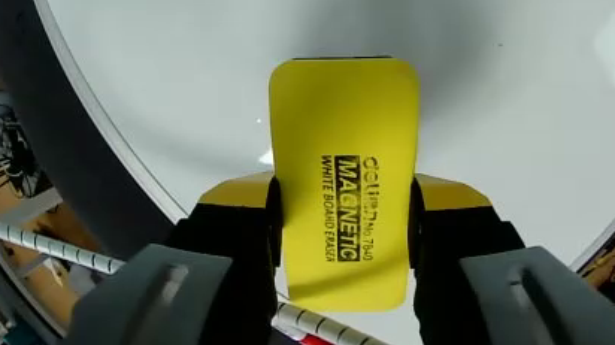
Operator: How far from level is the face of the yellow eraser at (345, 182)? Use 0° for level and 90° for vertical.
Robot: 3 degrees
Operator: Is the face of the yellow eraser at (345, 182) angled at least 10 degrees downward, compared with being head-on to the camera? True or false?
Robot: true
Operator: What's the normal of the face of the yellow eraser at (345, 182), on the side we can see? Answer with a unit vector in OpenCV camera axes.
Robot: [-0.15, 0.37, -0.92]
